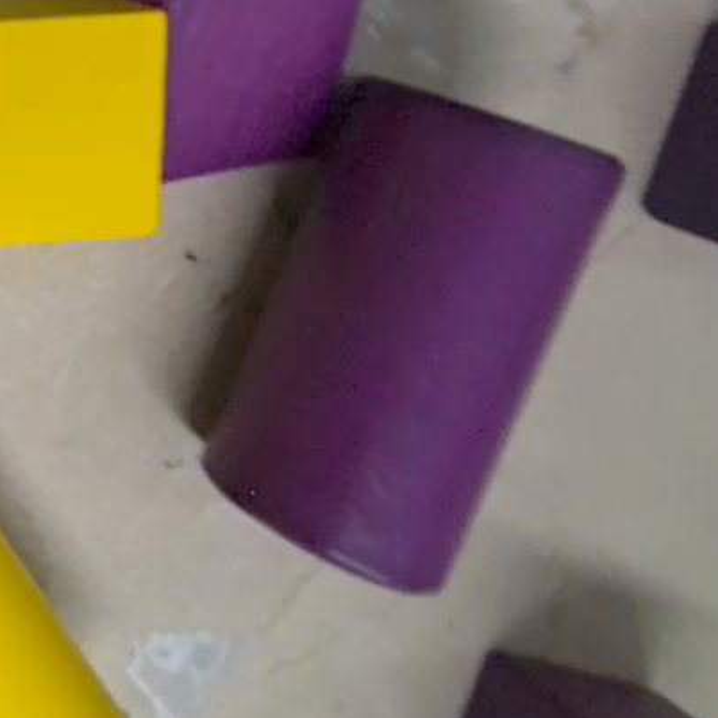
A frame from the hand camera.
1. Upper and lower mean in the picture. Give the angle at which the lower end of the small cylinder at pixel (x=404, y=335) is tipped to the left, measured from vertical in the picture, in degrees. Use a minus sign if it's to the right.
25
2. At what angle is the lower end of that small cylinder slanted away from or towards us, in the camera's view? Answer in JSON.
{"direction": "away", "degrees": 5}
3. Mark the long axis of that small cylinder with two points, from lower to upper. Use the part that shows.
(x=305, y=548) and (x=505, y=118)
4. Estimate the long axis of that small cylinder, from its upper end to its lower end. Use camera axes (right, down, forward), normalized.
(-0.43, 0.90, 0.11)
